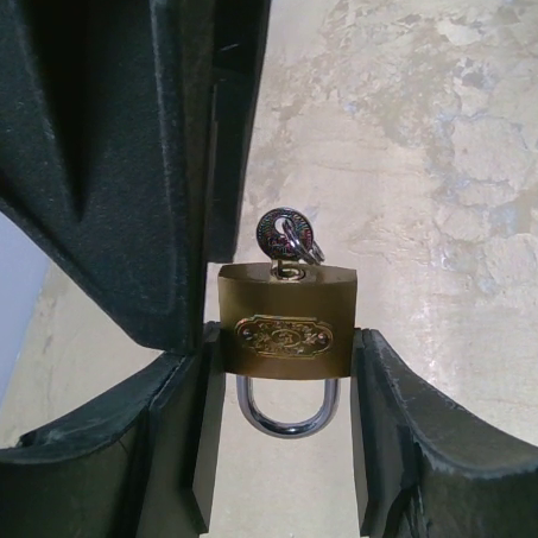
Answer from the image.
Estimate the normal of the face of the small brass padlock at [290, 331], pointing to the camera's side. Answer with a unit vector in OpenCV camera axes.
(-0.15, 0.39, -0.91)
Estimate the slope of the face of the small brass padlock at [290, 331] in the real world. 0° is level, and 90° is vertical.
57°
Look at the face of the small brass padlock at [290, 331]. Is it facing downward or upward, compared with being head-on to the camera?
downward
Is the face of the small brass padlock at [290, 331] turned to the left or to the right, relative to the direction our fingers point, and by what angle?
5° to the left
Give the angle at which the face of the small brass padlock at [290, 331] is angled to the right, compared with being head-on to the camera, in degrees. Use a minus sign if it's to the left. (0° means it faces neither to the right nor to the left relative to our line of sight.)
-8
